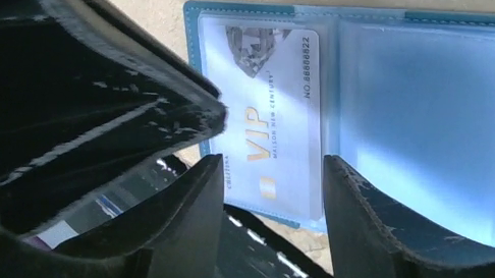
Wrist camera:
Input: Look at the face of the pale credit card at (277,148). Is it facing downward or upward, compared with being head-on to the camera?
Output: Down
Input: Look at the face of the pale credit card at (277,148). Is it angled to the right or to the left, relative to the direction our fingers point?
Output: Left
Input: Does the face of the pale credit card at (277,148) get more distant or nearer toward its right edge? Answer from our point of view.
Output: Nearer
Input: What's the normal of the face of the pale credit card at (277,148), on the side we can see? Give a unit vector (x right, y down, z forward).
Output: (-0.45, 0.43, -0.79)
